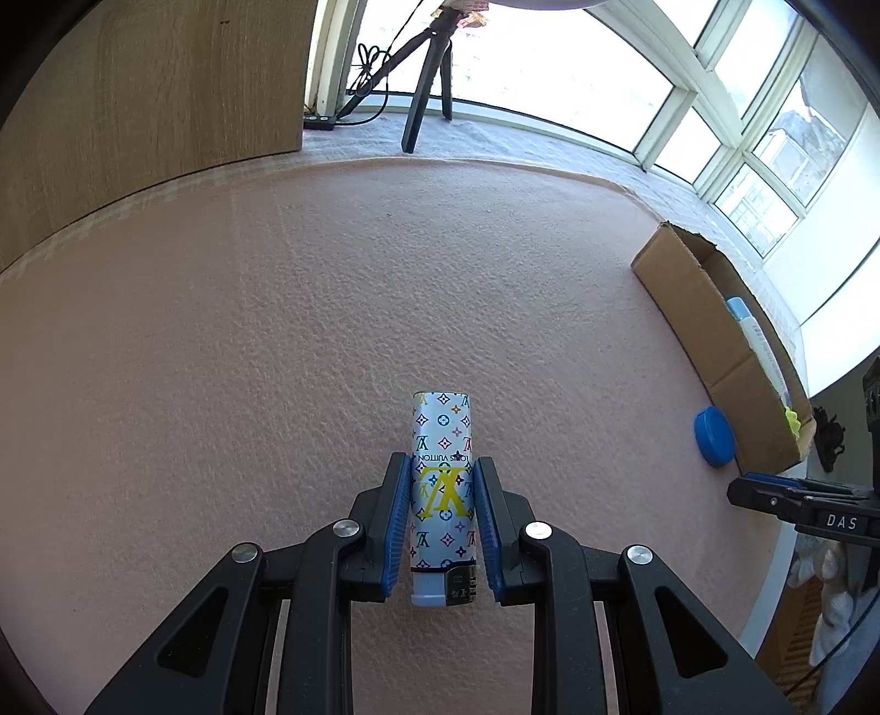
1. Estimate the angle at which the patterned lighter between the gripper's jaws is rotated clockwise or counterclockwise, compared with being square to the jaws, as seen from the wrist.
0°
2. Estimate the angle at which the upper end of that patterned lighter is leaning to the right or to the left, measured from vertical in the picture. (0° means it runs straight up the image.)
0°
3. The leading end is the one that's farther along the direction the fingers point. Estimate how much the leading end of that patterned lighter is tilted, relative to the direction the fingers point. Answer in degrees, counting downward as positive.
-47
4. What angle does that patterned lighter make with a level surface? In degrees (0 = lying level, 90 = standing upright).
4°
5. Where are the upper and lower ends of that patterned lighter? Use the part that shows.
(442, 391) and (443, 606)
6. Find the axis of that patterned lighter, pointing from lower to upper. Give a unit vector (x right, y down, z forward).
(0.00, -0.86, 0.51)
